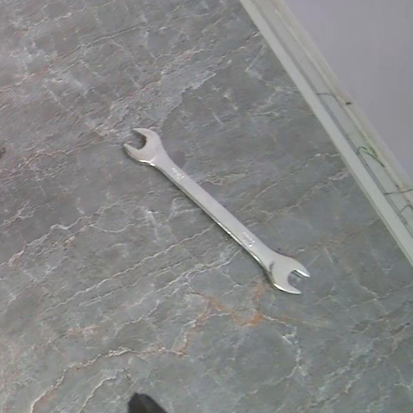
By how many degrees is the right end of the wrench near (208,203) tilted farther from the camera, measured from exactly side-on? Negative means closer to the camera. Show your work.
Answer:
Ends: right (303,291); left (131,133)
Axis, left to right (right, down, forward): [0.69, 0.72, 0.07]
Result: 4
